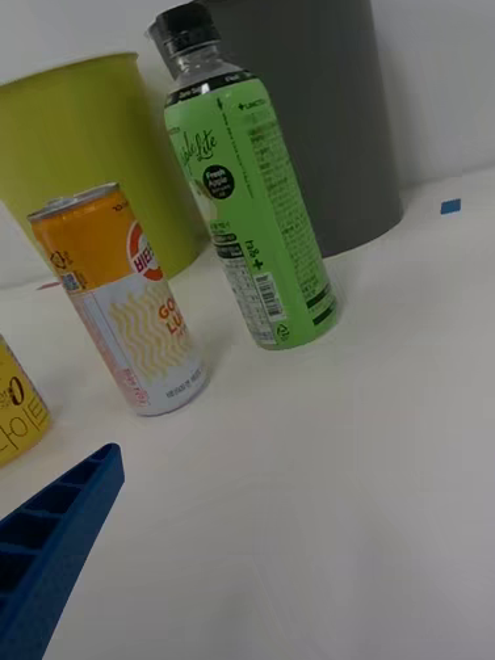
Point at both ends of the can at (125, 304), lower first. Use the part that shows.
(174, 409) and (73, 193)
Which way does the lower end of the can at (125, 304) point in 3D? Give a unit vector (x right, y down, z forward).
(0.33, 0.86, 0.39)
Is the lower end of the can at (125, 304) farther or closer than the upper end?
Farther.
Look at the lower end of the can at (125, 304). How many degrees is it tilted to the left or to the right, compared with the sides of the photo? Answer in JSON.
{"direction": "right", "degrees": 25}
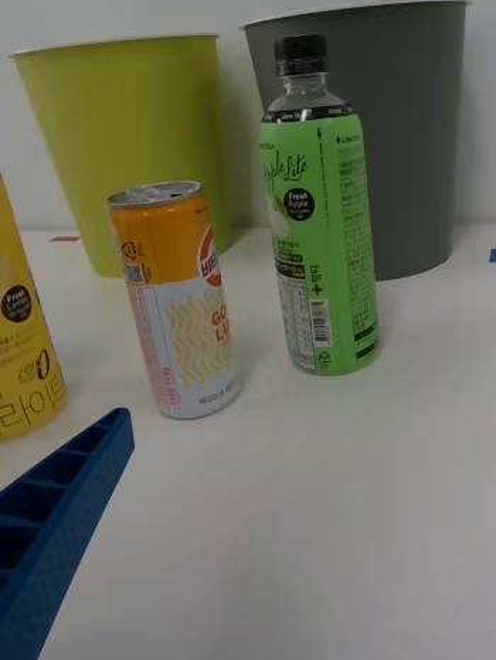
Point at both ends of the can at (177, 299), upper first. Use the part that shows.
(155, 183) and (200, 416)
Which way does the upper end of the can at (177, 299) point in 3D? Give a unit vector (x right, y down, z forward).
(-0.14, -0.90, -0.42)
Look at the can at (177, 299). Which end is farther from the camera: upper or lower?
Lower.
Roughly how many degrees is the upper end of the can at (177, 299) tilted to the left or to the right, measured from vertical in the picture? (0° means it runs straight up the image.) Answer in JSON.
{"direction": "left", "degrees": 11}
